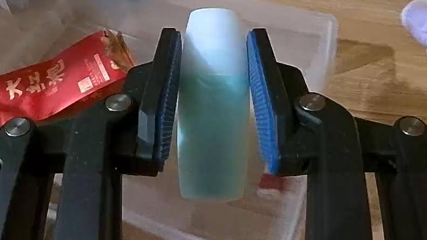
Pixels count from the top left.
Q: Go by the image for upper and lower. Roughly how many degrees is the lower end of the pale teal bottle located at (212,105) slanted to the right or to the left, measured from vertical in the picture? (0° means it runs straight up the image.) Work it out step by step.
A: Ends: lower (208,200); upper (216,8)
Result: 2 degrees to the left.
